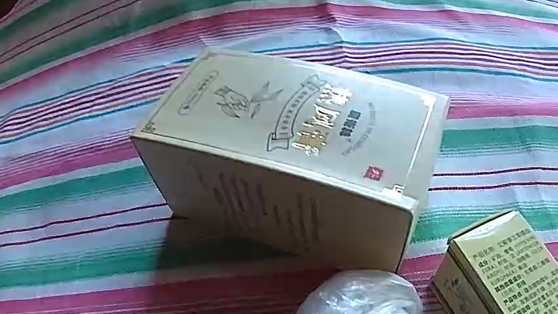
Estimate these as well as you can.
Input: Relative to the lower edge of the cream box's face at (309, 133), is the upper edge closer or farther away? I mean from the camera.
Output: Farther away
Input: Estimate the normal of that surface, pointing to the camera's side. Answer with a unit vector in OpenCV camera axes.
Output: x=-0.13, y=-0.62, z=-0.77
